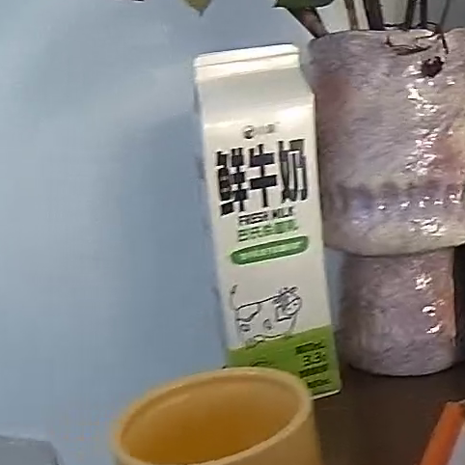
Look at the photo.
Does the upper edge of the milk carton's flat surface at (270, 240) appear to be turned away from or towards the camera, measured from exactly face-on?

towards

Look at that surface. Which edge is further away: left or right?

the right edge

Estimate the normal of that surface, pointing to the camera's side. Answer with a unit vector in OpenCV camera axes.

x=0.15, y=0.16, z=-0.98

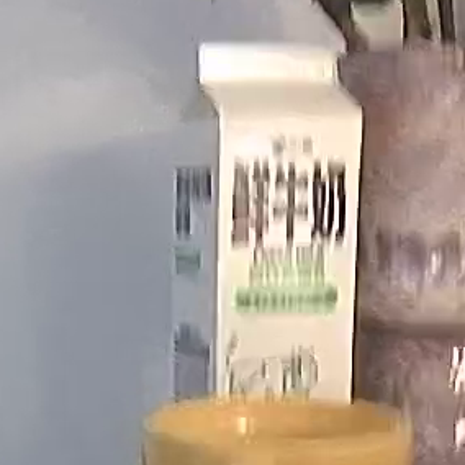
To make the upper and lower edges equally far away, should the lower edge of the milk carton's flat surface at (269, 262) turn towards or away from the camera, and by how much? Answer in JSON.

{"turn": "towards", "degrees": 2}

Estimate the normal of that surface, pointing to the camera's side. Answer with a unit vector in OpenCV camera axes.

x=0.34, y=0.01, z=-0.94

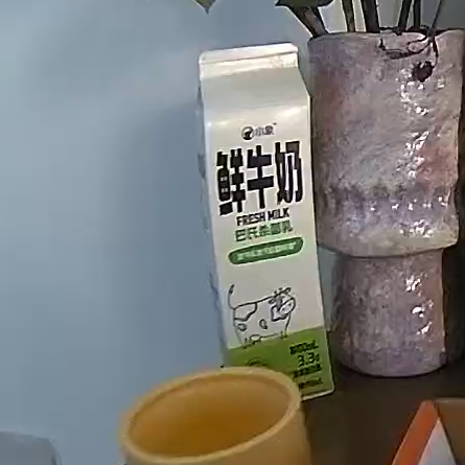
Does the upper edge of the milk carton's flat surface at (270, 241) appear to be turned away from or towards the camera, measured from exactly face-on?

towards

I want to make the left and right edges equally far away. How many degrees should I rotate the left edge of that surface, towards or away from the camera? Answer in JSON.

{"turn": "away", "degrees": 11}

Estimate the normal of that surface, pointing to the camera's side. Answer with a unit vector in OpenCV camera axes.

x=0.15, y=0.18, z=-0.97

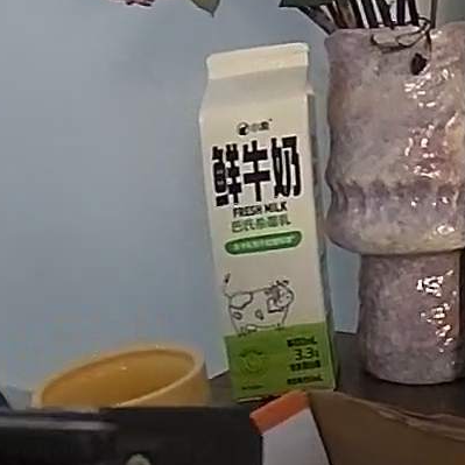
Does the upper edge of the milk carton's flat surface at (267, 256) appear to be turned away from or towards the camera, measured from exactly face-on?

towards

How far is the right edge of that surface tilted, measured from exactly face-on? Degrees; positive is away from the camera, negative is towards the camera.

-7

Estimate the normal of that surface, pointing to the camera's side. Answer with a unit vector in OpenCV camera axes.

x=-0.15, y=0.16, z=-0.98

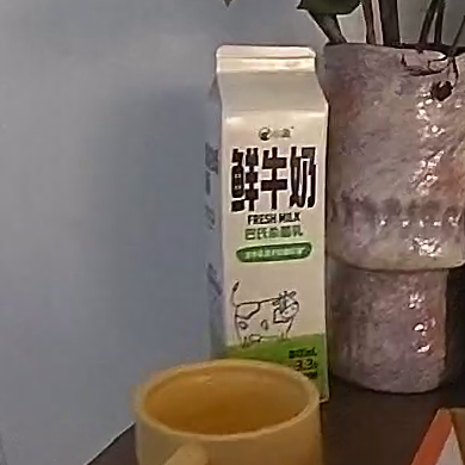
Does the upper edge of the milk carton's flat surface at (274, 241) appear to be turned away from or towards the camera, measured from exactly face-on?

towards

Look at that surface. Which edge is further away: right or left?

the right edge

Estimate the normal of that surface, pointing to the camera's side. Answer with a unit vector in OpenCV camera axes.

x=0.19, y=0.19, z=-0.96

